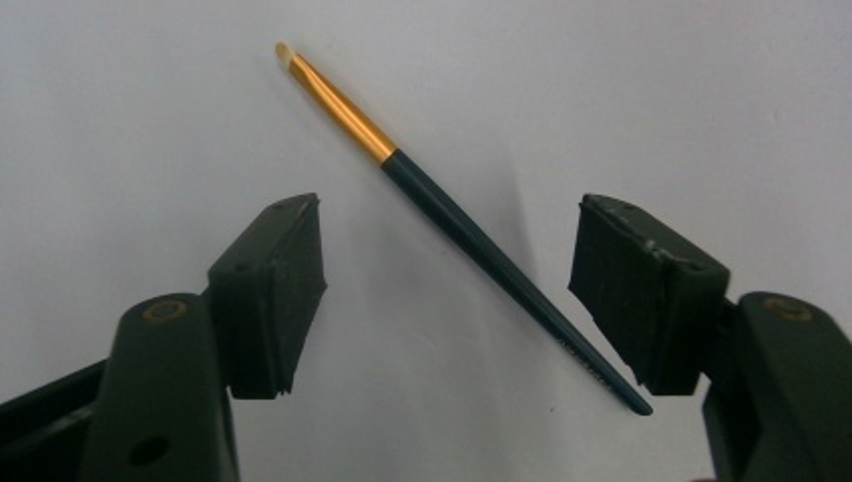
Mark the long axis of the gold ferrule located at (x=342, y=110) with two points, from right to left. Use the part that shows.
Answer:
(x=390, y=156) and (x=290, y=59)
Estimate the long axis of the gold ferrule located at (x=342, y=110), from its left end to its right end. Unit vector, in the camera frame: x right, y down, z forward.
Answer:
(0.72, 0.68, 0.13)
